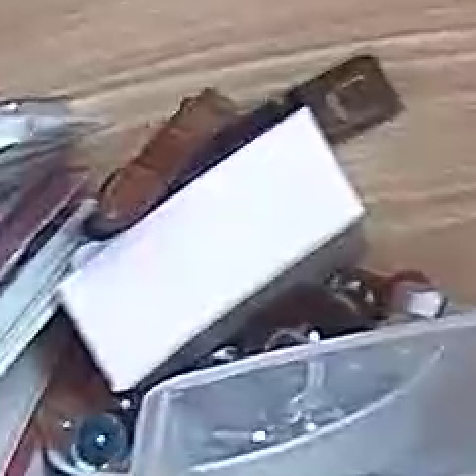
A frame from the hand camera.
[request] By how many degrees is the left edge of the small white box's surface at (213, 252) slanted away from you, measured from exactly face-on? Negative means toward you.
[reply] 6
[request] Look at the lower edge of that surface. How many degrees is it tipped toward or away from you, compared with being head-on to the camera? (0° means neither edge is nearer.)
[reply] 1 degree toward
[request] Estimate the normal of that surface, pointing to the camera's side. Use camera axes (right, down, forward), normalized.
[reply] [-0.09, -0.03, -1.00]
